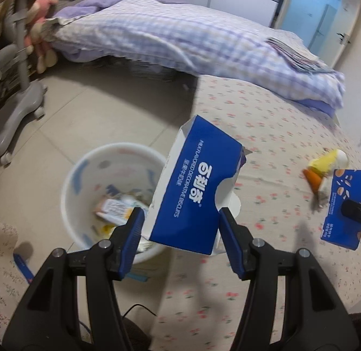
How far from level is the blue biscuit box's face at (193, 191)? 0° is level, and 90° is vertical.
26°
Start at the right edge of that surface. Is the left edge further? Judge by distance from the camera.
no
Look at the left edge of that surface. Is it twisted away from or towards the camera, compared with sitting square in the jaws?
towards
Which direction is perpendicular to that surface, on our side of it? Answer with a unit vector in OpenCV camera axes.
(0.40, -0.09, -0.91)
